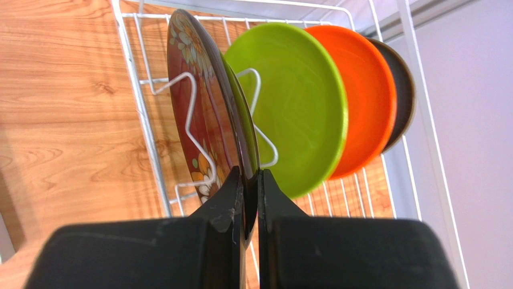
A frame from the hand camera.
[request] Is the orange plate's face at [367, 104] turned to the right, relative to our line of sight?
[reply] no
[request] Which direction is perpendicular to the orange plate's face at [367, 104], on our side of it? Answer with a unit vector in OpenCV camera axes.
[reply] x=-0.62, y=0.14, z=-0.77
